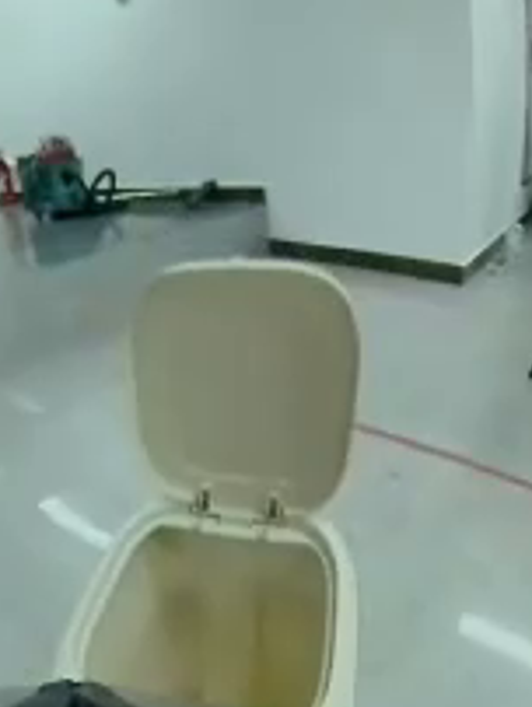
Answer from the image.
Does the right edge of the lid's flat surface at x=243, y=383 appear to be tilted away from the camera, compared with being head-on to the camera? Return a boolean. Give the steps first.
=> Normal (right, down, forward): x=-0.13, y=0.46, z=-0.88
Result: false
